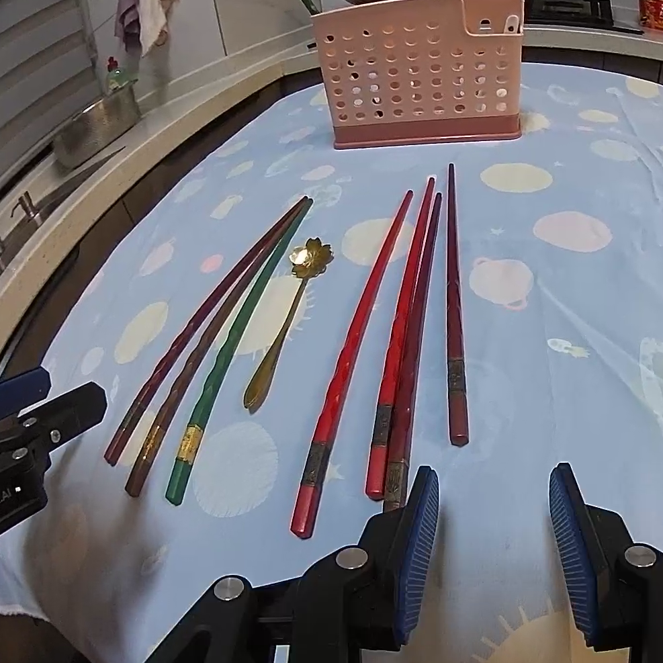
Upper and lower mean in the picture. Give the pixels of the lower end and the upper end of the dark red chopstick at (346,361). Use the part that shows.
(300,537) and (410,190)
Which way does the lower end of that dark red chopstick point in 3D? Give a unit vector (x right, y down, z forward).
(-0.28, 0.74, -0.61)
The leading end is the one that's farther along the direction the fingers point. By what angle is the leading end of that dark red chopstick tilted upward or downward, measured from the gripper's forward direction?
upward by 39 degrees
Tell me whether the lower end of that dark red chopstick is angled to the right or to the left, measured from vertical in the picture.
to the left
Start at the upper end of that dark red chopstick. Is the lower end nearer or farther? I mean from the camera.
nearer
